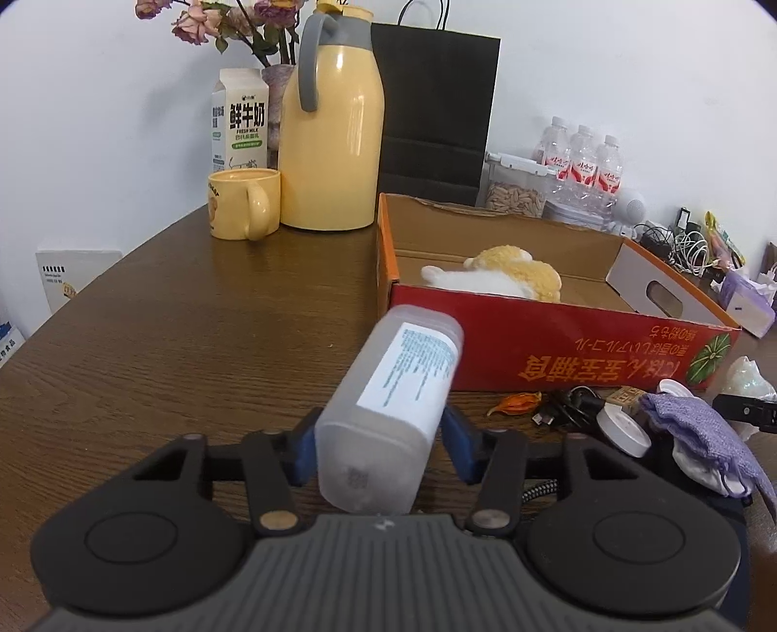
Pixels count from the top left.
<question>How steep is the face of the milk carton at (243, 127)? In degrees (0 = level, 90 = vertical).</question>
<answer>88°.</answer>
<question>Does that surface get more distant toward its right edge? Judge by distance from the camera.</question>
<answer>Yes.</answer>
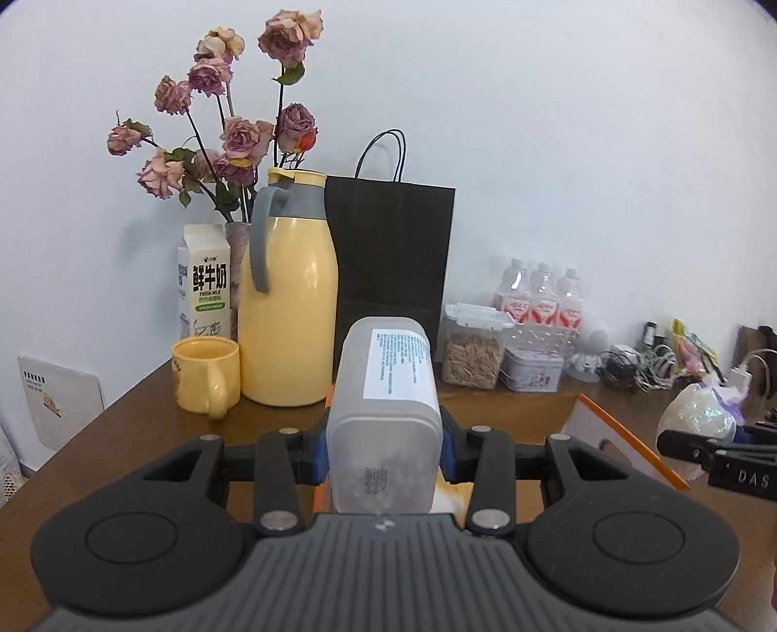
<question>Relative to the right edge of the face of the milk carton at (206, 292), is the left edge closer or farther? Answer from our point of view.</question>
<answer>Closer.</answer>
